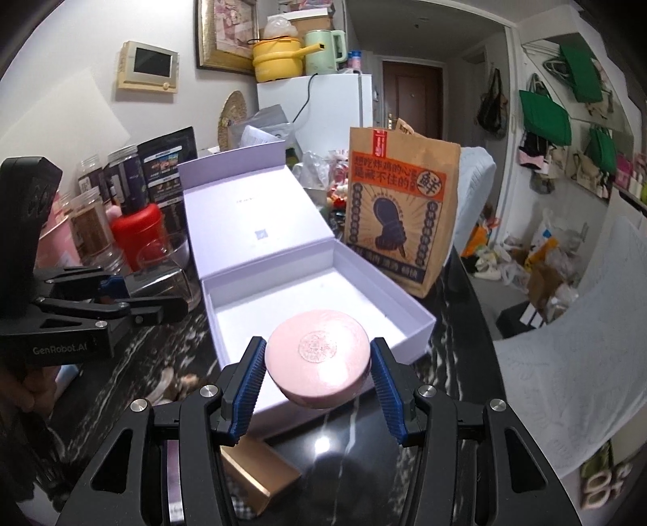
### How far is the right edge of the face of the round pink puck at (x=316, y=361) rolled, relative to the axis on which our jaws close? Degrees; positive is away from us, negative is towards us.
-7

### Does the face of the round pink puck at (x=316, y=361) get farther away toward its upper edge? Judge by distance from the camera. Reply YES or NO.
YES

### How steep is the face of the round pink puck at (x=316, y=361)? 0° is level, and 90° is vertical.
6 deg

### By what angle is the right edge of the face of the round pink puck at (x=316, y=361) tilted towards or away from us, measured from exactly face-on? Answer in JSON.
{"direction": "towards", "degrees": 8}

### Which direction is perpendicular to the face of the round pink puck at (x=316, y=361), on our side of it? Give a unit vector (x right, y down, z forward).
[-0.10, -0.78, -0.62]

